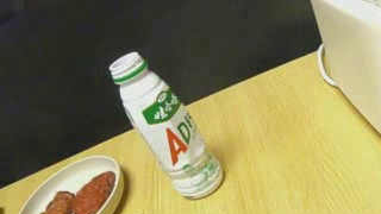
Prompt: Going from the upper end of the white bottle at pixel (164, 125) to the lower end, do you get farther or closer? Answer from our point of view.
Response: farther

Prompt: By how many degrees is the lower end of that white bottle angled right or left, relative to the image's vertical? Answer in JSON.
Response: {"direction": "right", "degrees": 32}

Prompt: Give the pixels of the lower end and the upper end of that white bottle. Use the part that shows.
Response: (208, 193) and (122, 56)

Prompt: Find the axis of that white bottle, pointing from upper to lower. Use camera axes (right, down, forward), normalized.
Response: [0.43, 0.84, 0.33]

